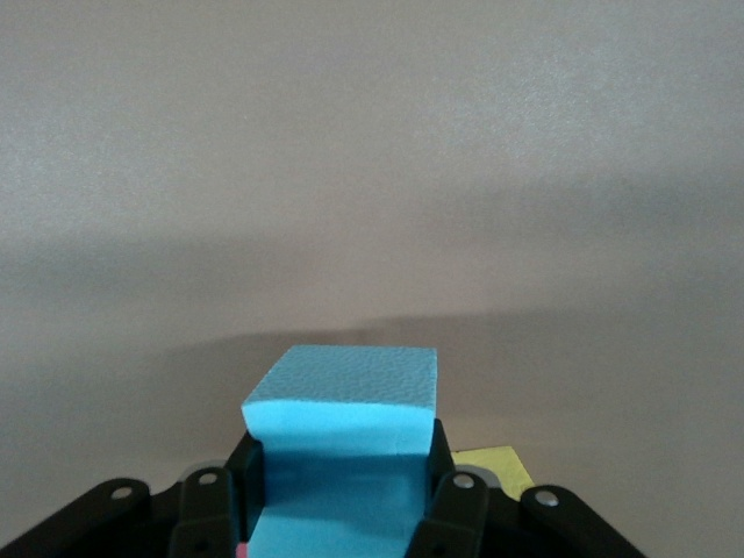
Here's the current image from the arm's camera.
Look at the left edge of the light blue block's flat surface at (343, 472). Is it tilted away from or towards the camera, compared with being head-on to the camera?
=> away from the camera
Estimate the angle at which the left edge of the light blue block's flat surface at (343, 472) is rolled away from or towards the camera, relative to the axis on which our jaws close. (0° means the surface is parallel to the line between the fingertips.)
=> away from the camera by 6°
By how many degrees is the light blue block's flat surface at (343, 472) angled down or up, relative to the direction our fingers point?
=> down by 4°
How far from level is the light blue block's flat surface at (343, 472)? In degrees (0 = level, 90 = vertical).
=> 10°
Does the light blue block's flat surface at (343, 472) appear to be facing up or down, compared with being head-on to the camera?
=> down
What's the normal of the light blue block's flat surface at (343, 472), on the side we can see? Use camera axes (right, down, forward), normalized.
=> x=-0.11, y=0.14, z=-0.98
